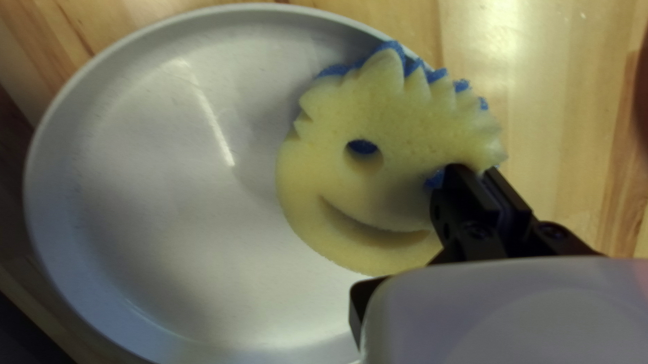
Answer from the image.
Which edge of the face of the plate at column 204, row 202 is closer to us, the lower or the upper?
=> Upper
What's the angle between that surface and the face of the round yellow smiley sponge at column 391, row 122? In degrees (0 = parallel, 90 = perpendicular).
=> 20°
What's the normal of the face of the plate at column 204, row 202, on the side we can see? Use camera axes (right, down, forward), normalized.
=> [0.15, 0.48, -0.86]
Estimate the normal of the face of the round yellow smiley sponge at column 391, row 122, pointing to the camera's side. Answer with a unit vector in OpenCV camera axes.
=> [-0.21, 0.50, -0.84]
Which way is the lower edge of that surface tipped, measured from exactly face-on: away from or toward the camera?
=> Away
